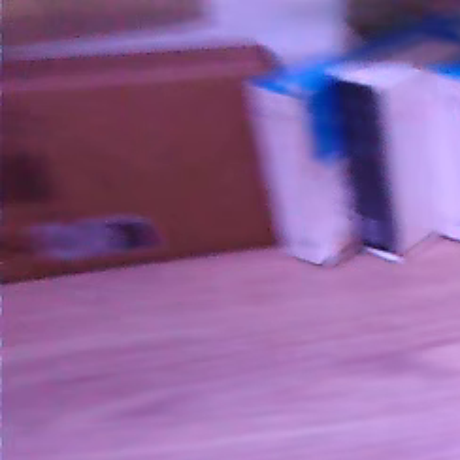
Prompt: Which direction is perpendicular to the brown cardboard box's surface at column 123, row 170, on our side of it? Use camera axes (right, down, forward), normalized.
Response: x=0.05, y=0.40, z=-0.92

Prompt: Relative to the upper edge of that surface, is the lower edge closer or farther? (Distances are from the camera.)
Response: farther

